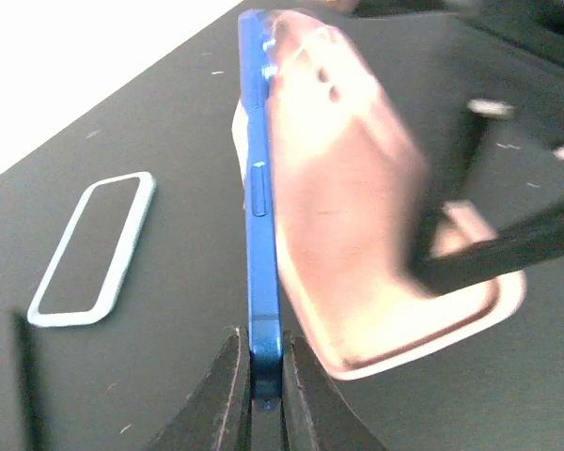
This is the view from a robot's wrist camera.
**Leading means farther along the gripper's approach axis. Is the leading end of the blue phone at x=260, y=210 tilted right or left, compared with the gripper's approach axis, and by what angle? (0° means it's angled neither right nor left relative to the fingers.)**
2° left

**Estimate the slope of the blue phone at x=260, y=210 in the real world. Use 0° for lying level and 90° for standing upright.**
6°

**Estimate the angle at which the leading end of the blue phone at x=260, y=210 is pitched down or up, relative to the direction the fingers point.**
33° up

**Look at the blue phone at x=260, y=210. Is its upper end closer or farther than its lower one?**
Farther

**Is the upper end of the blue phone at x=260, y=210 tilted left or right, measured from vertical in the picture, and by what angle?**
1° left

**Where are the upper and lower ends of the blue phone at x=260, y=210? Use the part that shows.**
x=255, y=10 and x=264, y=400

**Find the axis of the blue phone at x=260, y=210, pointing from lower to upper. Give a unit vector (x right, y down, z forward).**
x=-0.05, y=-0.85, z=0.52

